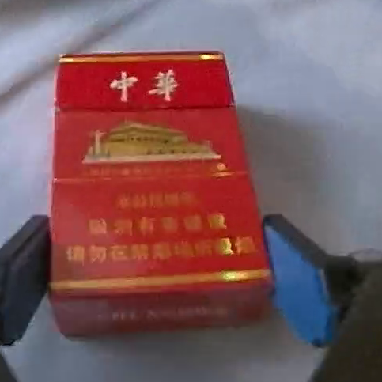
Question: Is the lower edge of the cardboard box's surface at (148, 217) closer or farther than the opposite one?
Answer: closer

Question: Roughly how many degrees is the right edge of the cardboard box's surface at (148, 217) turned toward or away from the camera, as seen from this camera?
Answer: away from the camera by 1°

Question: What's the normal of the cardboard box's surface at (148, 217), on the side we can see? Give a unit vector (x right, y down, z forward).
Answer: x=0.07, y=-0.55, z=-0.83

